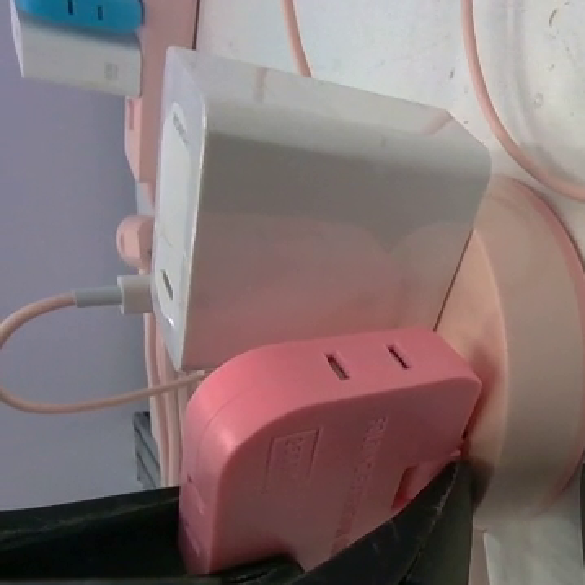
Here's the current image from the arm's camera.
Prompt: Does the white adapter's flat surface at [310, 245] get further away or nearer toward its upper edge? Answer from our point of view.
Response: Nearer

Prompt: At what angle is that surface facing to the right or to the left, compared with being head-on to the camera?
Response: 21 degrees right

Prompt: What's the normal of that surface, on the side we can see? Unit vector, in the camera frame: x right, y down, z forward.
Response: [0.30, 0.54, -0.78]

